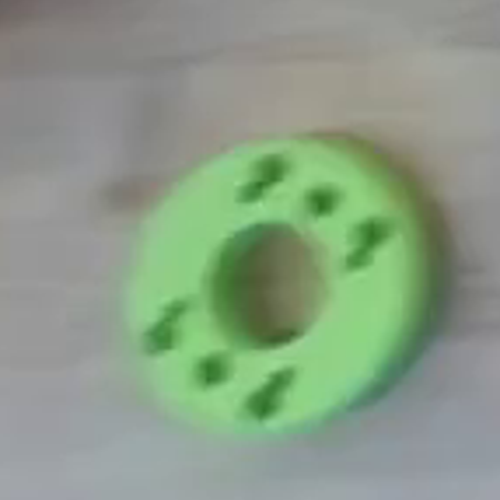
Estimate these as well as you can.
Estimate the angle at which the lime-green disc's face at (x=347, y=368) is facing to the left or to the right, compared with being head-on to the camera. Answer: Left by 28 degrees
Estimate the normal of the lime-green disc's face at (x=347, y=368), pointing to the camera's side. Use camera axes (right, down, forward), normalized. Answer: x=-0.53, y=0.03, z=-0.85
